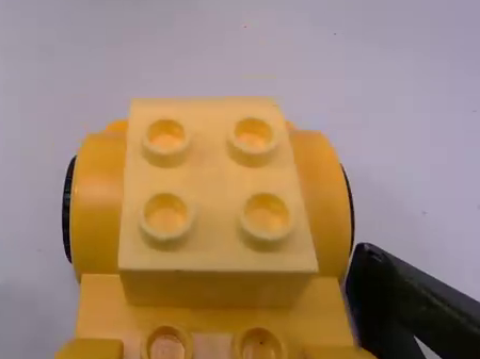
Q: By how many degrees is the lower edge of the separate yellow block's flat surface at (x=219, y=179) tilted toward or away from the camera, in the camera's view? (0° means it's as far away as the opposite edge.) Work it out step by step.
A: Normal (right, down, forward): (0.13, -0.48, -0.87)
Result: 29 degrees toward
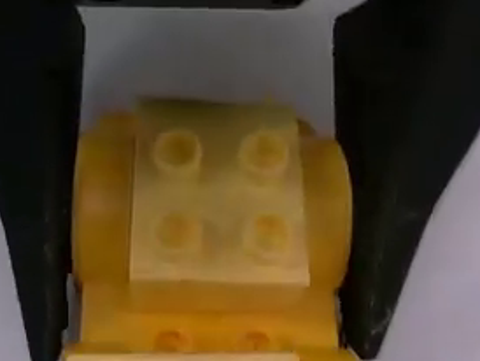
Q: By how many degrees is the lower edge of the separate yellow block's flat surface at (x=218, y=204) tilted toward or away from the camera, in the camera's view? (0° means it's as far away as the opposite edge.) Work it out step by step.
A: Normal (right, down, forward): (0.10, -0.40, -0.91)
Result: 22 degrees toward
